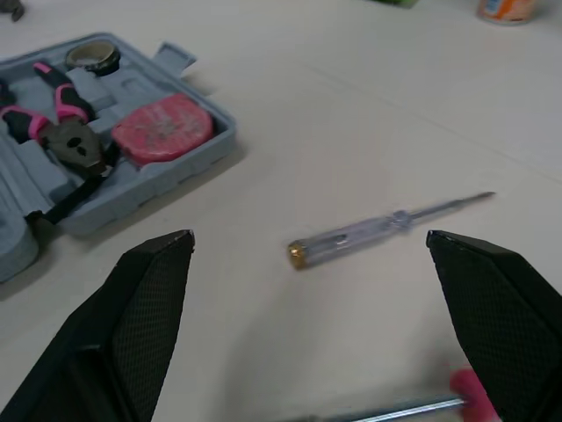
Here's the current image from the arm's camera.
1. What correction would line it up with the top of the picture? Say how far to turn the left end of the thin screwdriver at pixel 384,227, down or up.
Turn it up by 18 deg
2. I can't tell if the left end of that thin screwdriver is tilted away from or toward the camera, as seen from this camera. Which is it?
Toward
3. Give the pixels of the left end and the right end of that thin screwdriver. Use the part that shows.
289,258 and 494,191
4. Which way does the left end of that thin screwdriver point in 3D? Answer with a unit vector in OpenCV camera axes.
x=-0.93, y=0.26, z=-0.25
